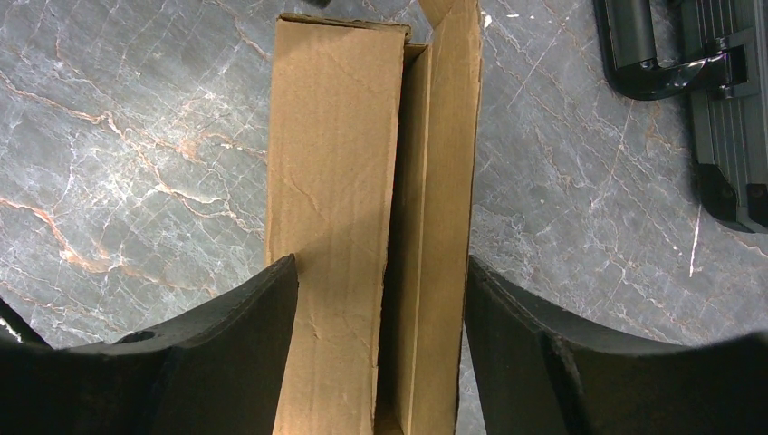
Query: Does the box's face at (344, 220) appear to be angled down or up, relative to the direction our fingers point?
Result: Up.
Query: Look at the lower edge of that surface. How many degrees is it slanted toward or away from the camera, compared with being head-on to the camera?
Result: Away from the camera by 7 degrees.
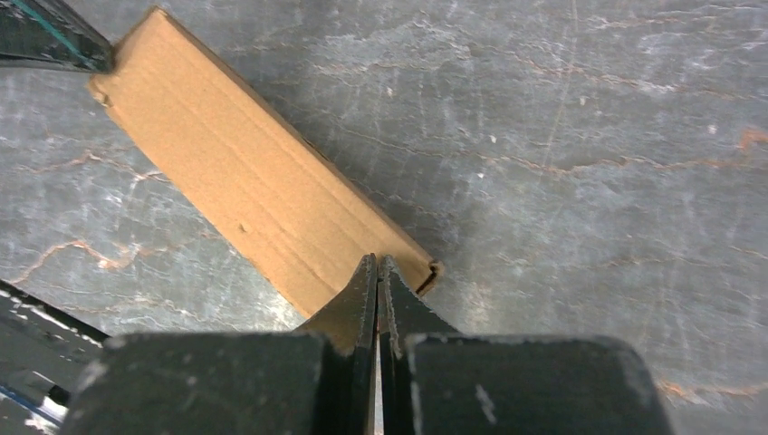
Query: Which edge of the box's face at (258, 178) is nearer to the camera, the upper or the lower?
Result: The lower edge.
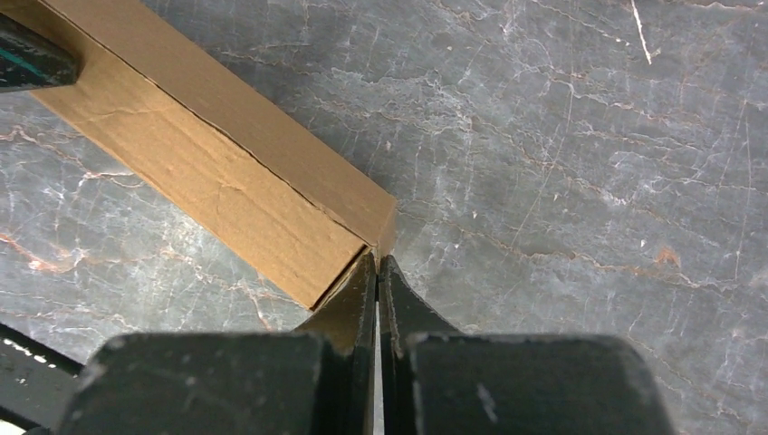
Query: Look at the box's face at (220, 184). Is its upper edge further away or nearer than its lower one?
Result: Nearer.
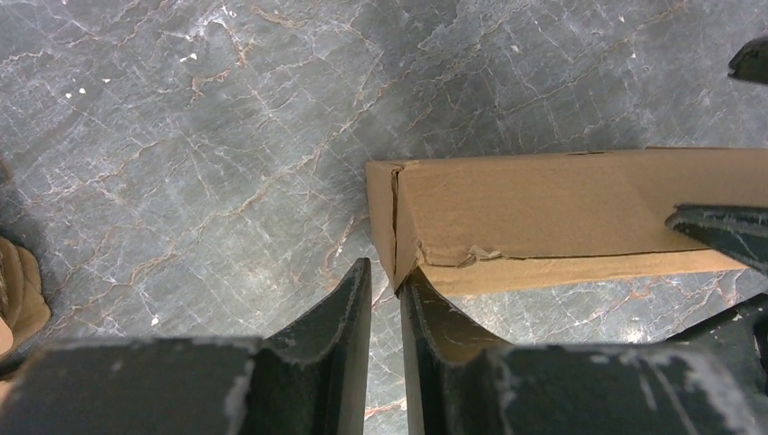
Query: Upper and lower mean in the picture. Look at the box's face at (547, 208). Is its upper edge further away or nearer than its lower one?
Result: Further away.
